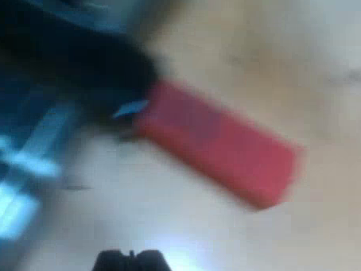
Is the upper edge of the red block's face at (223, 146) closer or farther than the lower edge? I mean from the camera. Farther.
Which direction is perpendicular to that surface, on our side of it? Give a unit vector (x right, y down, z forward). [0.15, -0.36, -0.92]
